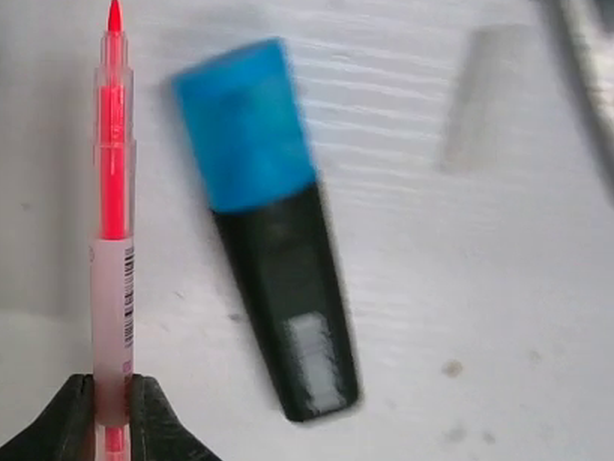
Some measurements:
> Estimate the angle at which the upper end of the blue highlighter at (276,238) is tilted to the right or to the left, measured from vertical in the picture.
15 deg left
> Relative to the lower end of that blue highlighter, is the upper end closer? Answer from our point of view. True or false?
true
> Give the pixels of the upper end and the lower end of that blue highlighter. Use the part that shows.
(225,53) and (324,417)
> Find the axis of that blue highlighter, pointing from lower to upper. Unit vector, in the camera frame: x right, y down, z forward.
x=-0.22, y=-0.88, z=-0.42
